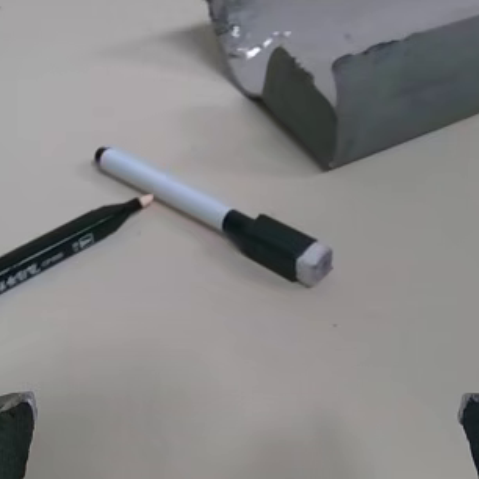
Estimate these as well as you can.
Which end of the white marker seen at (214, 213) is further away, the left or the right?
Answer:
left
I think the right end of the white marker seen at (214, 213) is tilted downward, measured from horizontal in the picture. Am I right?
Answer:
yes
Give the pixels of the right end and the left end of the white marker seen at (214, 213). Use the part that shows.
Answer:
(329, 273) and (96, 153)
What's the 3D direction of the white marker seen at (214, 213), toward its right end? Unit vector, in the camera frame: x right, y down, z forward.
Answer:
x=0.72, y=0.39, z=-0.57
